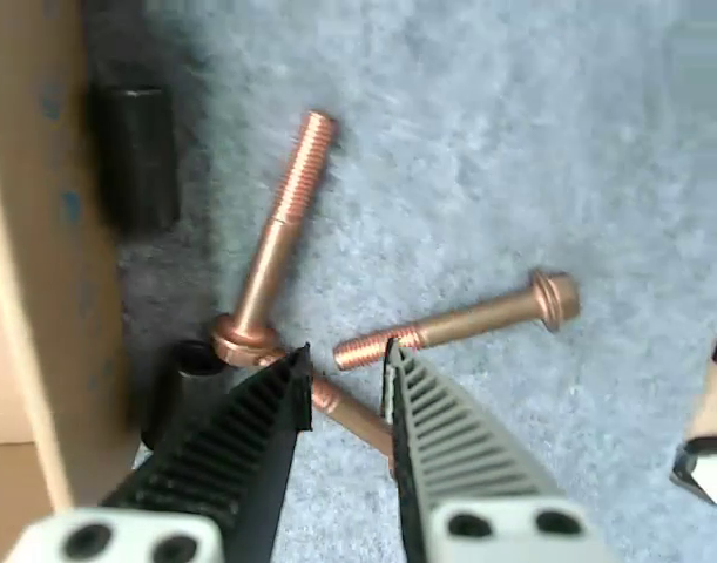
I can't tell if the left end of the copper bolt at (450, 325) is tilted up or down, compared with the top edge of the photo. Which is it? Down.
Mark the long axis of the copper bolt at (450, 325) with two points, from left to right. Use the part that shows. (333, 354) and (579, 294)
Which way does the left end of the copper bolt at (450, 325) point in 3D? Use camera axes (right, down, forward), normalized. (-0.97, 0.25, 0.07)
